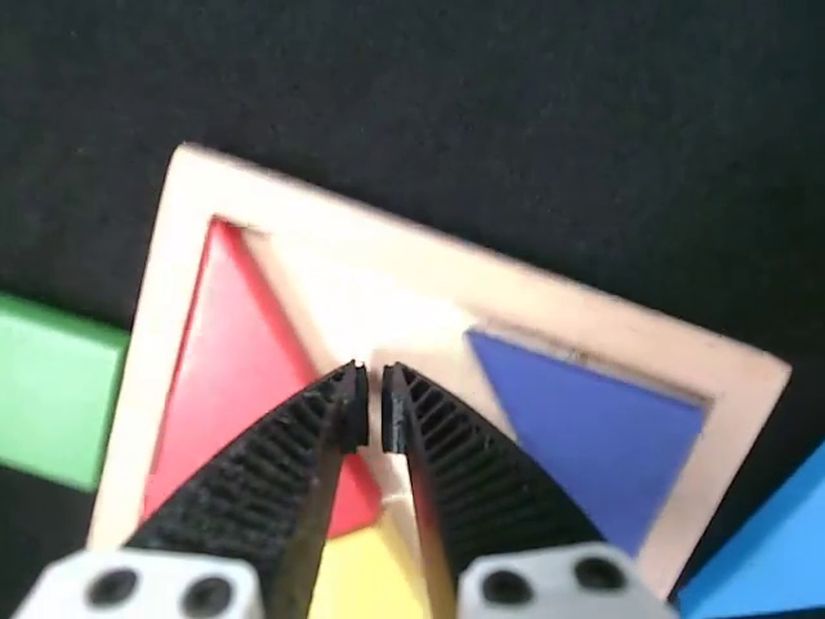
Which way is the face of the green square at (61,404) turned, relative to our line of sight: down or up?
down
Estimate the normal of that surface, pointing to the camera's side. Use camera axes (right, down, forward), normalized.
[-0.04, 0.25, -0.97]
